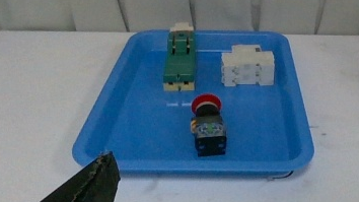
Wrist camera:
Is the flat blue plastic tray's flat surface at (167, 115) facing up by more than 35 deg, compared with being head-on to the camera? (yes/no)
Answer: Yes.
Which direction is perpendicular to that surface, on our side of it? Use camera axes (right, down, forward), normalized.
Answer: x=-0.07, y=-0.81, z=-0.58
